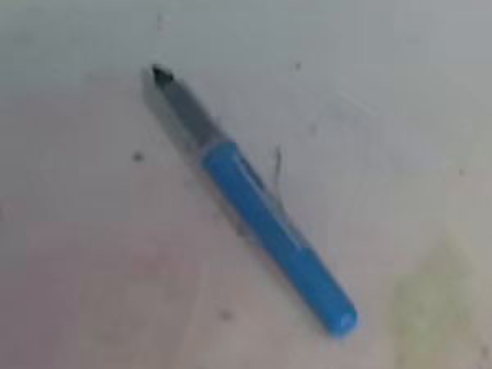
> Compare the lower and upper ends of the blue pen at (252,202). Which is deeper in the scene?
The upper end.
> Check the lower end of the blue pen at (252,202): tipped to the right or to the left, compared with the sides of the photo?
To the right.
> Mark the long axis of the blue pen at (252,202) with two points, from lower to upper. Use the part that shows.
(349,332) and (152,68)
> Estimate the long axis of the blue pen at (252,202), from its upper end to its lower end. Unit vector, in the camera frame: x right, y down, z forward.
[0.54, 0.72, -0.44]
